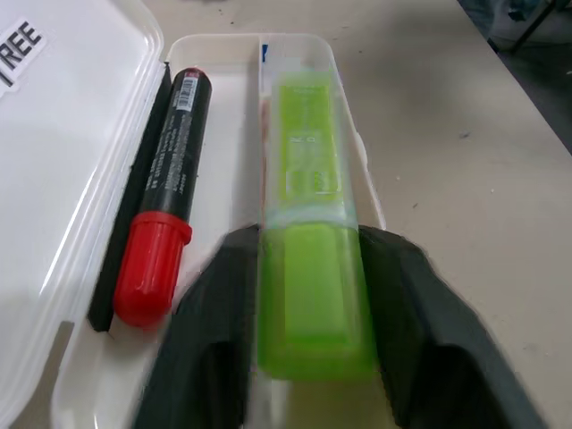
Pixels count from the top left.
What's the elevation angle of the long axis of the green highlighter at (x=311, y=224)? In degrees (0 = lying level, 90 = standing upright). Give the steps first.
Ends: lower (x=325, y=380); upper (x=296, y=72)
Axis, upper to lower (right, down, forward): x=0.02, y=0.74, z=-0.67
Up: x=0.05, y=-0.64, z=-0.77
Result: 3°
